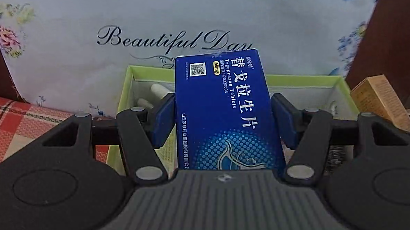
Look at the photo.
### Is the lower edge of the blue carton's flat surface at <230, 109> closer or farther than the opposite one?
Closer

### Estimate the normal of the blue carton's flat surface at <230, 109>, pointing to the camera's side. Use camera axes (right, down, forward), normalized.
[-0.20, -0.32, -0.93]

